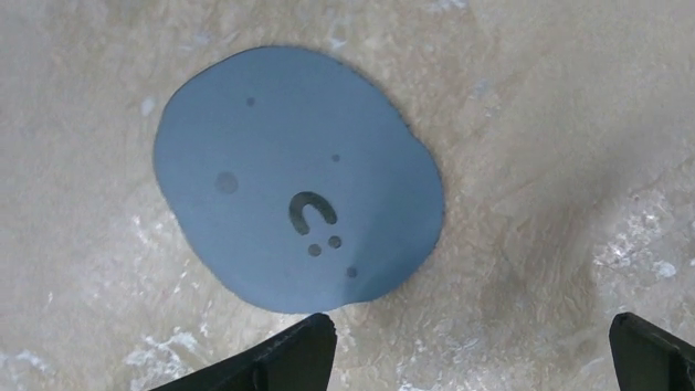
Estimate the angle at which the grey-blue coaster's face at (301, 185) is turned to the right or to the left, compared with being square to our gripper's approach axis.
1 deg to the right
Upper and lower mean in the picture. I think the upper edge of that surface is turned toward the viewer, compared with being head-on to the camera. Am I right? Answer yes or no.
Yes
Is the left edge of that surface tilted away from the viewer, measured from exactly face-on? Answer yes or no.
Yes
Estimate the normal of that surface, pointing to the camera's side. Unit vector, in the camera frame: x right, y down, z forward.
[-0.24, 0.17, -0.96]
